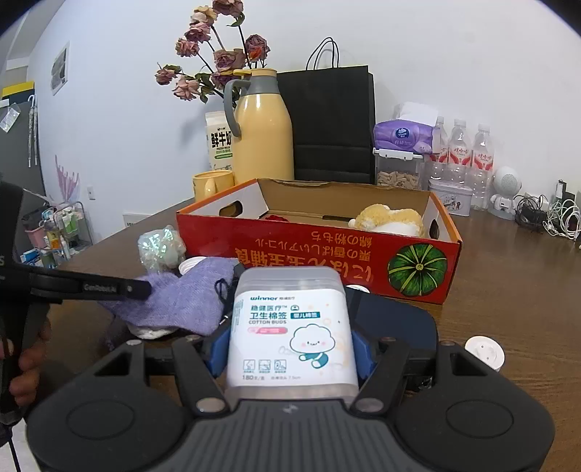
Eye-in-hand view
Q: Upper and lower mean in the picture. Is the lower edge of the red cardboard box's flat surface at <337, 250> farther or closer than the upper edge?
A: farther
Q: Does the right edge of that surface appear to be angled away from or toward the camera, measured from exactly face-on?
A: toward
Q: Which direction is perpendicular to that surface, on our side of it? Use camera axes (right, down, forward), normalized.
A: [-0.35, 0.40, -0.85]
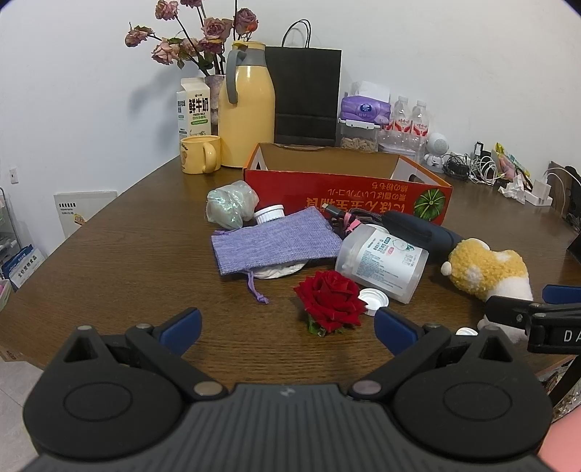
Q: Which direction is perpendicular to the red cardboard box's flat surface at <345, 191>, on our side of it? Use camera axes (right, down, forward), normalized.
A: [0.03, 0.52, -0.85]
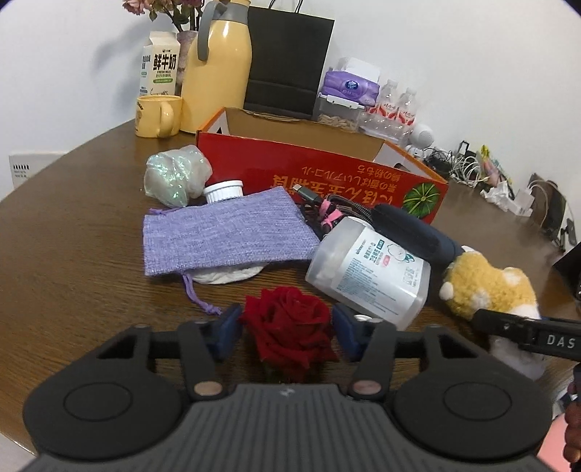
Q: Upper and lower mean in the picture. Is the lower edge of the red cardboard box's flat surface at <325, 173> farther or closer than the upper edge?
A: farther
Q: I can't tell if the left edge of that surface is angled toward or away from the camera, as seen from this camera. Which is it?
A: toward
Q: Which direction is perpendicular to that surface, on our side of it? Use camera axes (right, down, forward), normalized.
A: [0.10, 0.59, -0.80]
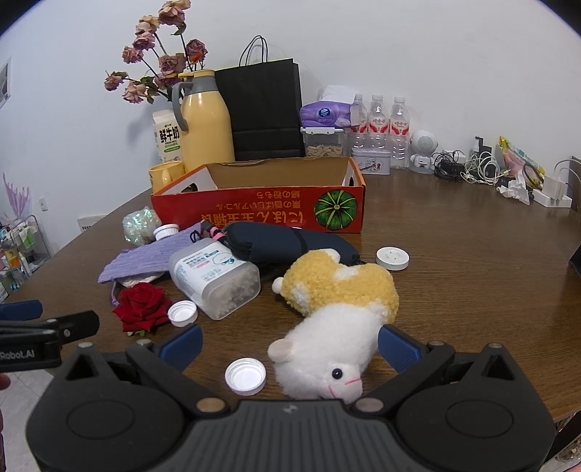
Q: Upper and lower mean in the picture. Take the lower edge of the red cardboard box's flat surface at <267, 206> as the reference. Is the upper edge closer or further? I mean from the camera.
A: closer
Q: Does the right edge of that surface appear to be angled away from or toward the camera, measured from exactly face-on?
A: toward
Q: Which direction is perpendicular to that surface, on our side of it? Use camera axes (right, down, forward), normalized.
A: [-0.12, 0.48, -0.87]
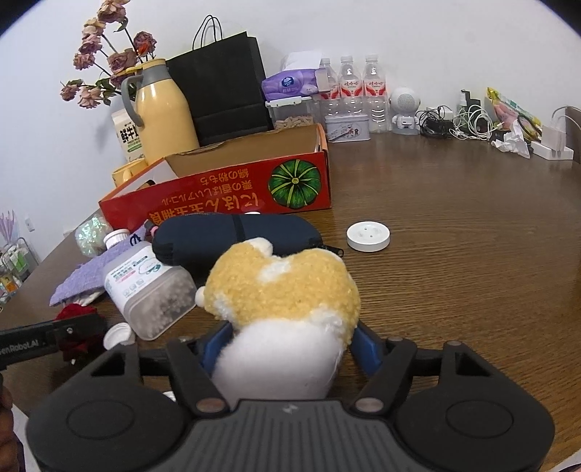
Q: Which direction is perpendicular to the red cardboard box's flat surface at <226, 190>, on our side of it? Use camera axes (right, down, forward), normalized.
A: [-0.05, 0.55, -0.83]
